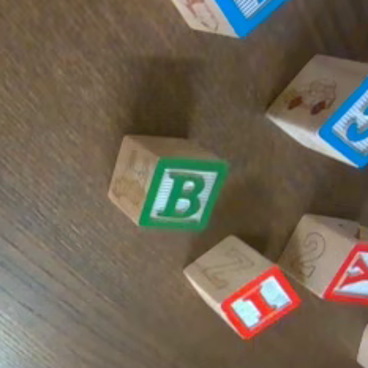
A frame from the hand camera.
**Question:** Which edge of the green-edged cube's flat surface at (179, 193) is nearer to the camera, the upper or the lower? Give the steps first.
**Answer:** Normal (right, down, forward): (0.49, 0.39, -0.78)
Result: upper

